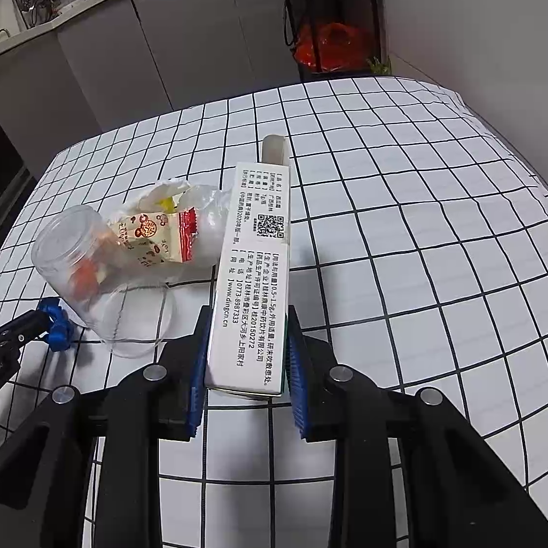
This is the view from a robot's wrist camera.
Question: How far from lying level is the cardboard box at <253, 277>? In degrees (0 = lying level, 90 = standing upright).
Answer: 9°

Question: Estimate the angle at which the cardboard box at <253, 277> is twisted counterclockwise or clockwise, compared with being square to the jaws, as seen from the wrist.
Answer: clockwise by 7°

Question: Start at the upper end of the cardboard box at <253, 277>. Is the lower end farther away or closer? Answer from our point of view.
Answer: closer

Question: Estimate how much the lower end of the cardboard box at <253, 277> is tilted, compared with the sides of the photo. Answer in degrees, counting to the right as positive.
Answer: -5

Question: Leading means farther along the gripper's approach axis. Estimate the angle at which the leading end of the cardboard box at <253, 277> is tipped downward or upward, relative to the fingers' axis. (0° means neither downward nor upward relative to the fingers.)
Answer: upward by 46°

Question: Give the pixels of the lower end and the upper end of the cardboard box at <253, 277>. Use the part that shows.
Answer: <242, 394> and <263, 159>

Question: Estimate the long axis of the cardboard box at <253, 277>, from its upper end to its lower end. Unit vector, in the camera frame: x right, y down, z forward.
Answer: (-0.05, 0.91, -0.41)

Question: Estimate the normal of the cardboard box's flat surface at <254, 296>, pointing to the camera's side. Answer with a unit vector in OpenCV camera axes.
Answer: (0.11, -0.40, -0.91)

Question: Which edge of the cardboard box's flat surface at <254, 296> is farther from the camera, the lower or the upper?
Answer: the upper edge

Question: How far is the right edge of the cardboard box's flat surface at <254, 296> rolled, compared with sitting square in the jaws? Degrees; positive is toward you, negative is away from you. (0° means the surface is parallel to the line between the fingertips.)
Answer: -2

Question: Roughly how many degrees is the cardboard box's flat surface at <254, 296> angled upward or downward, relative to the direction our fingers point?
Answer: upward by 44°

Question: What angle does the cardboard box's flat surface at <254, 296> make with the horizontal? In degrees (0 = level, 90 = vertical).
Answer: 18°

